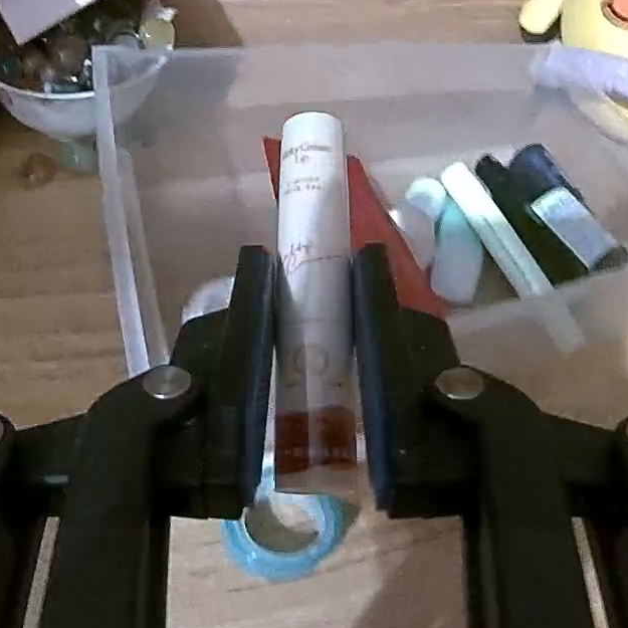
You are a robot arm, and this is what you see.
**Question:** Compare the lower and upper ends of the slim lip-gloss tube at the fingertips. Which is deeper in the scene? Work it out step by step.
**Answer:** Ends: upper (313, 111); lower (316, 495)
Axis, lower to upper (right, down, forward): [-0.01, -0.92, 0.38]
Result: The upper end

